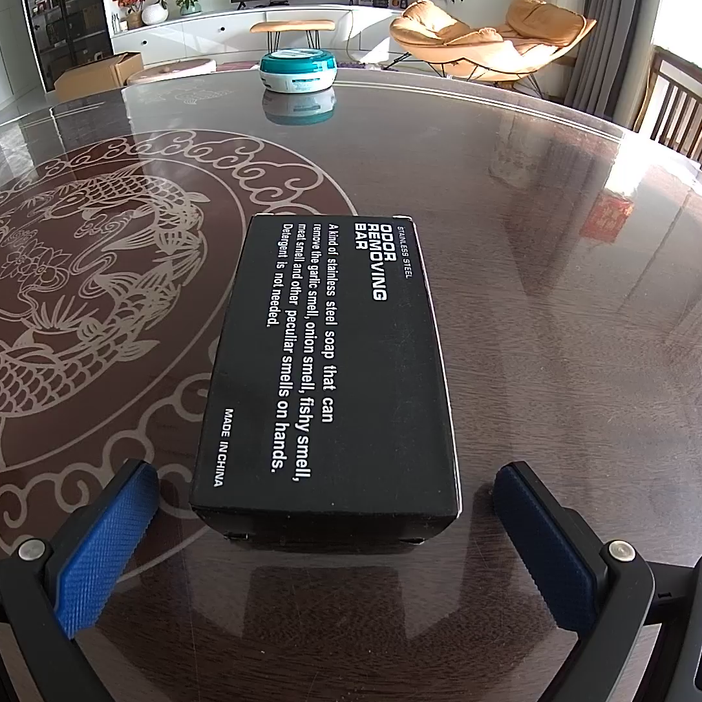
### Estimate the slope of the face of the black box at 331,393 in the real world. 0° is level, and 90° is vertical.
1 degree

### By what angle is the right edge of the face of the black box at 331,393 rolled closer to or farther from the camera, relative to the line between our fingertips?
0 degrees

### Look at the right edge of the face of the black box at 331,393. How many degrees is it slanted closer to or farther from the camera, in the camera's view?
1 degree farther from the camera

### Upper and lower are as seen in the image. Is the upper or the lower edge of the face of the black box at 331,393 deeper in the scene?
the upper edge

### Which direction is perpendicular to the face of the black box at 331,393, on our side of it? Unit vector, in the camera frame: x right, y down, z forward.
(0.06, -0.60, -0.80)

